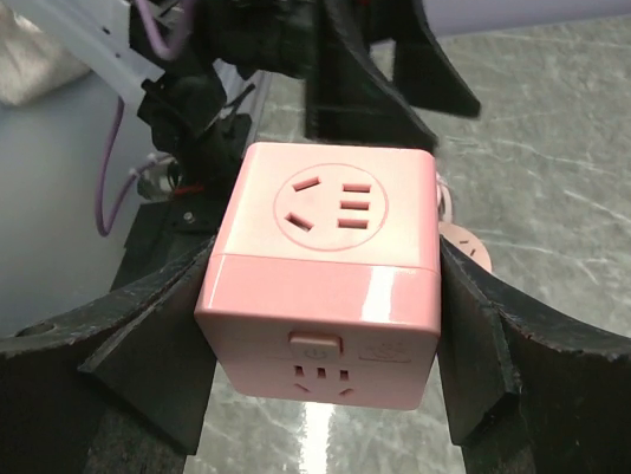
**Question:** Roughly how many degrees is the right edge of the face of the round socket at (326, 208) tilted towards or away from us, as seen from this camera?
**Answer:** 5° towards us

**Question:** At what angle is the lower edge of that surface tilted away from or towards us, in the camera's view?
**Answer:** 39° towards us

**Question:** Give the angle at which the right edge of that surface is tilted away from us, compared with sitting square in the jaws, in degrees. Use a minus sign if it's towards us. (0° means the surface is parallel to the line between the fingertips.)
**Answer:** -2

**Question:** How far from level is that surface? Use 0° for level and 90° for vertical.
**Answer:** 8°

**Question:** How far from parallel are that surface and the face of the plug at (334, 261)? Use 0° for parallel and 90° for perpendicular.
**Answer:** 0°

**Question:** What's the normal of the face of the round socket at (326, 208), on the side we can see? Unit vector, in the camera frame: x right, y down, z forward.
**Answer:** [-0.09, -0.58, -0.81]

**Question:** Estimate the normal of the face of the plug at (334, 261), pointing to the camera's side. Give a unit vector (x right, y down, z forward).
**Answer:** [-0.09, -0.57, -0.81]

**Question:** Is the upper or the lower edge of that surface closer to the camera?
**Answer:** the lower edge

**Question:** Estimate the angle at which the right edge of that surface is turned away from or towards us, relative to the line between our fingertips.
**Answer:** 2° towards us

